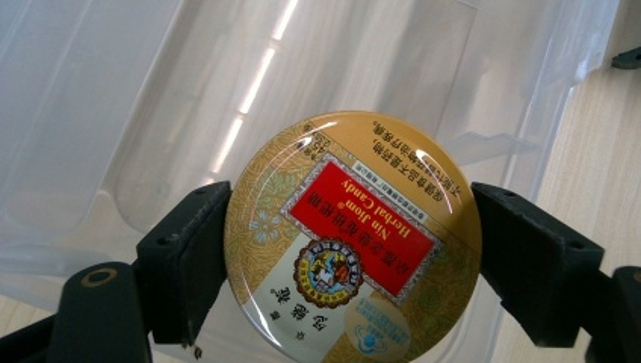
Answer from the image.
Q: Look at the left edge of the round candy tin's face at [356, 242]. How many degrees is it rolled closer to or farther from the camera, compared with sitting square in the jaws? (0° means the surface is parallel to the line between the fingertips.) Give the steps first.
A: Normal (right, down, forward): (0.04, -0.06, -1.00)
Line between the fingertips: (1.00, 0.00, 0.00)
Result: Closer to the camera by 2°.
